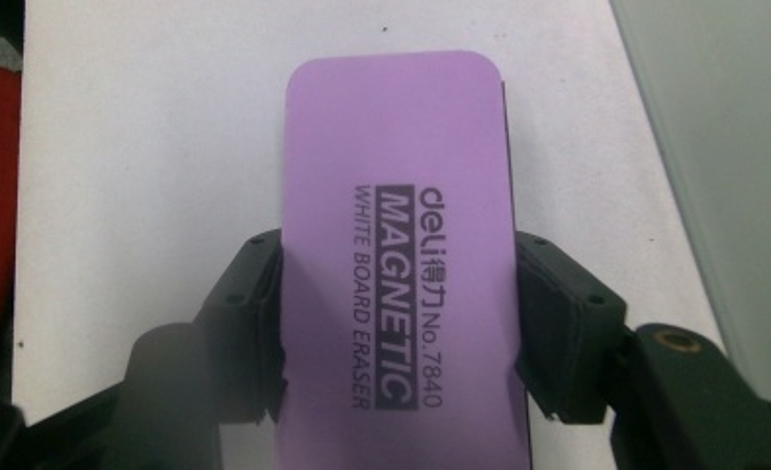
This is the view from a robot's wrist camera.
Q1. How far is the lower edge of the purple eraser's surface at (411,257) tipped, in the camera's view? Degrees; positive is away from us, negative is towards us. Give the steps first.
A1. Normal (right, down, forward): [-0.04, -0.07, -1.00]
Result: -1

